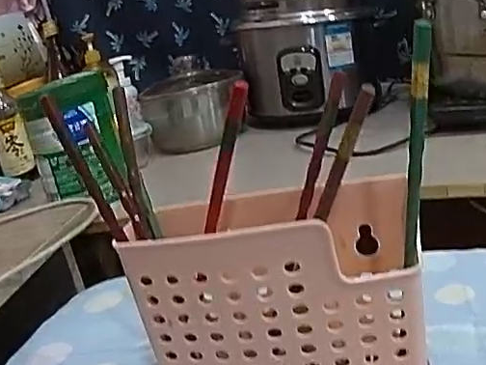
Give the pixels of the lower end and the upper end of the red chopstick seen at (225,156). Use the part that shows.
(209,234) and (243,78)
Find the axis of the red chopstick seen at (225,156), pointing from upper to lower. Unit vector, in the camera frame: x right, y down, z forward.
x=-0.19, y=0.86, z=0.48
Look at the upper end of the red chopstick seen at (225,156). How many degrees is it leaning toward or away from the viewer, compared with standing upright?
15 degrees toward the viewer
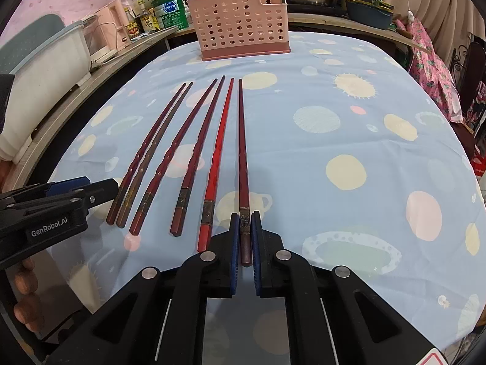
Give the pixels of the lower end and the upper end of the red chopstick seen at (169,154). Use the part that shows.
(132,234) and (217,78)
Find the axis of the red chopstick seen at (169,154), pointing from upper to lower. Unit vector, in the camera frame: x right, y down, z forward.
x=-0.21, y=0.83, z=-0.51
